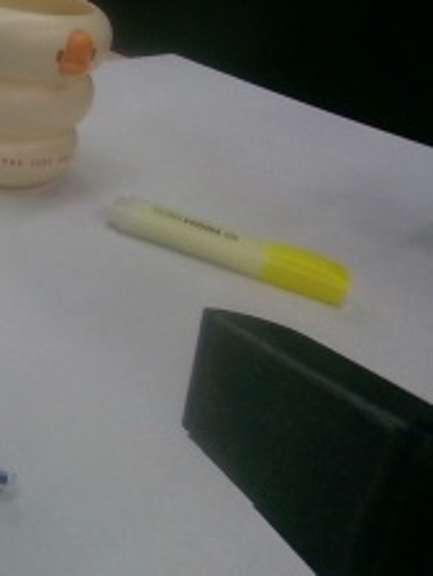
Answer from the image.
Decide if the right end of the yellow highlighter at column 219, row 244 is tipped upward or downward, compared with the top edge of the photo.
downward
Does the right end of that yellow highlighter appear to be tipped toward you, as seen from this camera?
nope
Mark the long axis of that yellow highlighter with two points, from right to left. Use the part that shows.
column 347, row 289 and column 111, row 207
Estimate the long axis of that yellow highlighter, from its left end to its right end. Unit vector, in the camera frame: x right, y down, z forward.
[0.91, 0.39, 0.17]
